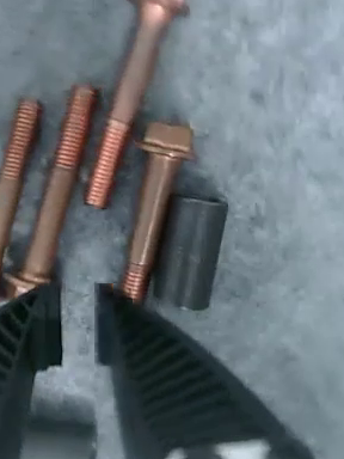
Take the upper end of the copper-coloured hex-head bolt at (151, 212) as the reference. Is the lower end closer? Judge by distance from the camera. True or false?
false

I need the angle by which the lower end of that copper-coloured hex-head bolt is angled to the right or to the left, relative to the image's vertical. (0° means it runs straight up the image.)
to the left by 14°

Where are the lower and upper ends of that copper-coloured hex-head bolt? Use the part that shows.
(129, 300) and (173, 123)

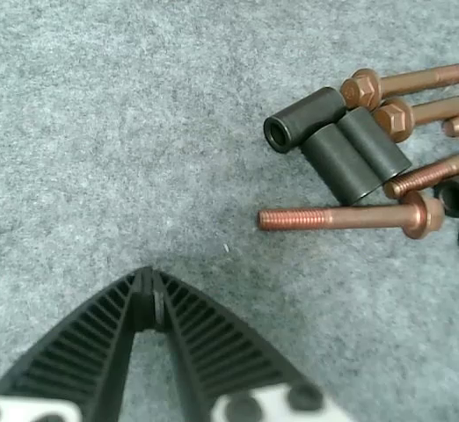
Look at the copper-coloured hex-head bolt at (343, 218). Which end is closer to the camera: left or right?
the left end

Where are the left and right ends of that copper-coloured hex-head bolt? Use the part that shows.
(257, 220) and (443, 215)

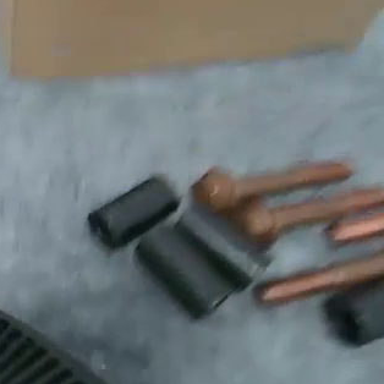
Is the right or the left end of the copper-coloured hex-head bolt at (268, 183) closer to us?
the left end

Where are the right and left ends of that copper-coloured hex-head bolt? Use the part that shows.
(352, 168) and (193, 196)

